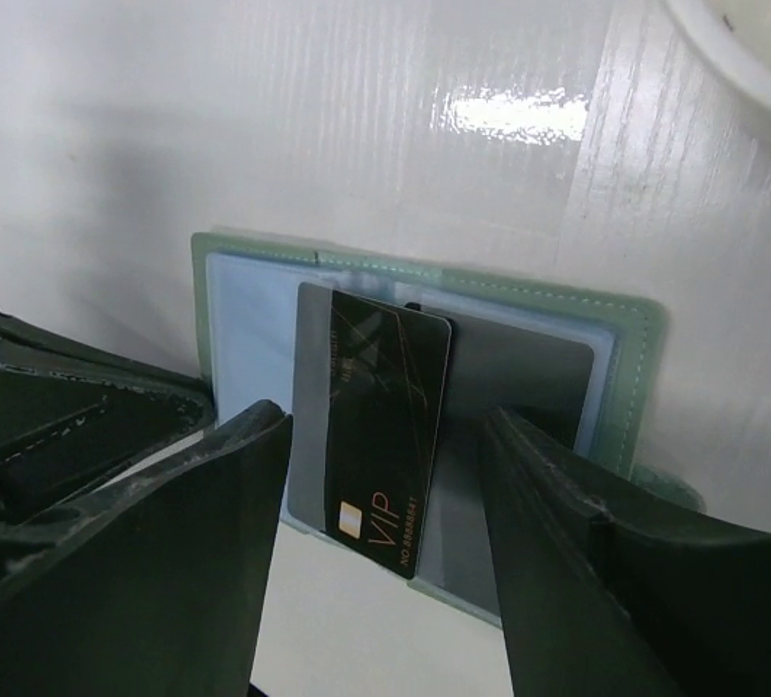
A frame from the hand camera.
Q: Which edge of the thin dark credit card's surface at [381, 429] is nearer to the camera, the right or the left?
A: The right edge.
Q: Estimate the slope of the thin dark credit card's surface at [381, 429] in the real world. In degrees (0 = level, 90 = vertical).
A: 1 deg.
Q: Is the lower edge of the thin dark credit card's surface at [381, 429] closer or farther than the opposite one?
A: Farther.
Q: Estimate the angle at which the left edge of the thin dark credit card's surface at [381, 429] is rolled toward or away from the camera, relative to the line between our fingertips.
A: Away from the camera by 32 deg.
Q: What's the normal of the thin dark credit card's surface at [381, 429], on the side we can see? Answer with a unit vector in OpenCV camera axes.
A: (-0.53, 0.20, -0.82)
